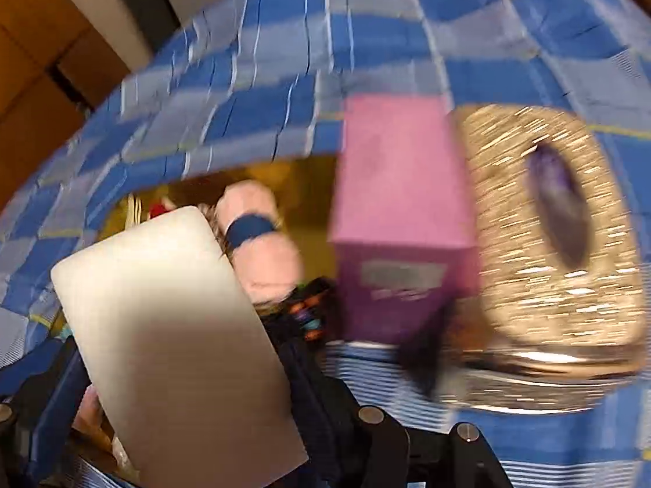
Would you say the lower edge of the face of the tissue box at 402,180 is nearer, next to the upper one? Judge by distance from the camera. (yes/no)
Yes
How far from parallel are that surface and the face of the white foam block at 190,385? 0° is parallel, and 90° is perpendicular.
35 degrees
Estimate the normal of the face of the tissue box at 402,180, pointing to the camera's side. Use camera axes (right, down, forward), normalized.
x=-0.12, y=-0.56, z=-0.82
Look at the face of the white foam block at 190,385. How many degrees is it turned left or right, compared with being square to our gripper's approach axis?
5 degrees right
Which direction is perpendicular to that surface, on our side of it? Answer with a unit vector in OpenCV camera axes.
x=0.43, y=-0.34, z=-0.84
